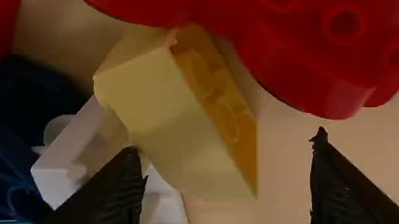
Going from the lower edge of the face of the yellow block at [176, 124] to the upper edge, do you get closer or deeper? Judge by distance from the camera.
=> Closer.
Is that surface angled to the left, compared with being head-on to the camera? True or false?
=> True.
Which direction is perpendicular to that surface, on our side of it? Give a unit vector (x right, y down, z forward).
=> (-0.14, 0.57, -0.81)
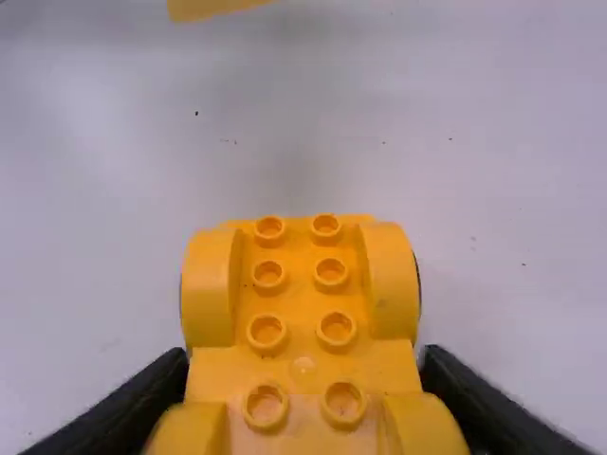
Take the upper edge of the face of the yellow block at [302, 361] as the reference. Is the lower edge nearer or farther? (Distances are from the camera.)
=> Nearer.
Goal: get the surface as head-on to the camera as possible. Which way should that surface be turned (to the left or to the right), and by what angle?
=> Turn it right by 3°.
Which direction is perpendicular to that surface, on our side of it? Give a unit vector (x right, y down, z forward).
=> (-0.05, -0.65, -0.76)
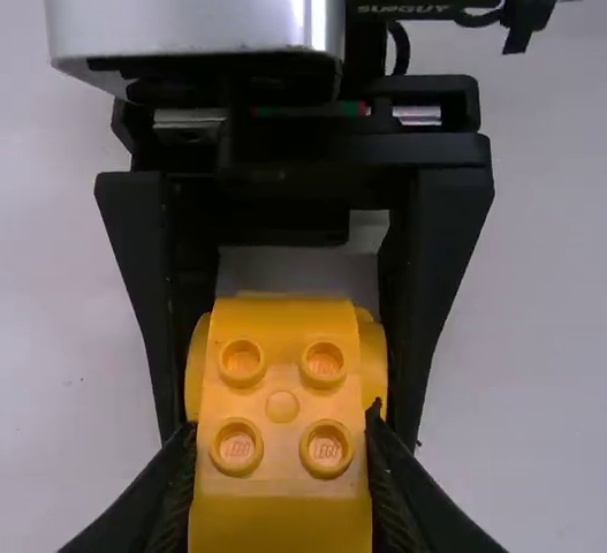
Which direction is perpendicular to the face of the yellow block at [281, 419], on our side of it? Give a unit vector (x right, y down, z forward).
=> (0.04, -0.47, -0.88)
